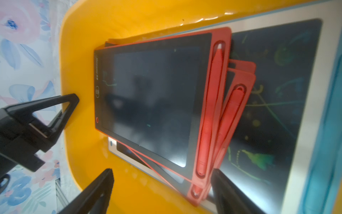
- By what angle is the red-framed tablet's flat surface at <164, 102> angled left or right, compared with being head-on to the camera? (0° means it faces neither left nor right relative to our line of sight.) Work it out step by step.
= Normal (right, down, forward): x=-0.51, y=0.09, z=-0.85
Result: Left by 34°.
